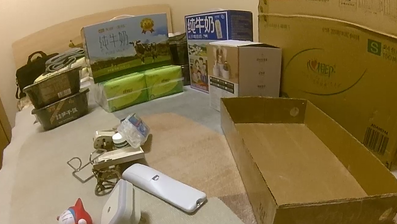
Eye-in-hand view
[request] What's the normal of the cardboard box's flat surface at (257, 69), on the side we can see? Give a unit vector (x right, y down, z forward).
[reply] [0.46, 0.27, -0.85]
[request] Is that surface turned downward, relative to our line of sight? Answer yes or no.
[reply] Yes
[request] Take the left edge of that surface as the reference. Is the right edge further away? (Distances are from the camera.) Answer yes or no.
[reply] Yes
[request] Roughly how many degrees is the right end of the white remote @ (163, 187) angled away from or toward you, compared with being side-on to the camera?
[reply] Toward by 35°
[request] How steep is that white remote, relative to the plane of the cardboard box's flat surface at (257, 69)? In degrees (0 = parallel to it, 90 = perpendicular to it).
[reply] 62°
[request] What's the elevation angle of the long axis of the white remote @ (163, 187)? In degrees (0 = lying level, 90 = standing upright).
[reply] 3°
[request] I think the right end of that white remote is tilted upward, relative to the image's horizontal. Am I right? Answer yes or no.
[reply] No
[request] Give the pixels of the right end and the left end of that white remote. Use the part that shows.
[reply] (202, 206) and (124, 168)
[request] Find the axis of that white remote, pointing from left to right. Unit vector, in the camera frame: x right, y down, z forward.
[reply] [0.82, 0.21, -0.53]
